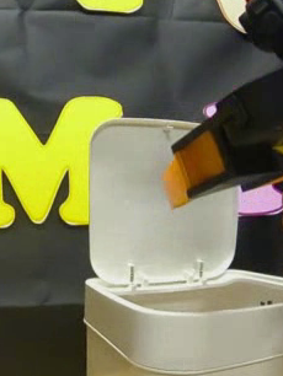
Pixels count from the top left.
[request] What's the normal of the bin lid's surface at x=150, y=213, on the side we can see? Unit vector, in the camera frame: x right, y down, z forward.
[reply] (0.38, -0.02, -0.93)
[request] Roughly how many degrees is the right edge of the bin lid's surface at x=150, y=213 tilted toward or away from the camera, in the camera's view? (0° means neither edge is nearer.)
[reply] 24° away
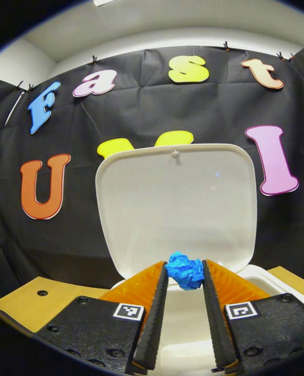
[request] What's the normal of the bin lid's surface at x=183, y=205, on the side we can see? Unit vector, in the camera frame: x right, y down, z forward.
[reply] (-0.10, 0.08, -0.99)
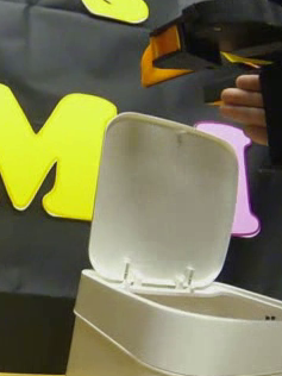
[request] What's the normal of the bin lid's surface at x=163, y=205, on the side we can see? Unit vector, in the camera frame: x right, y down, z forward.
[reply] (0.47, 0.02, -0.88)
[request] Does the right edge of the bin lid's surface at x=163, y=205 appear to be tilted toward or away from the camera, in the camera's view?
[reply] Away
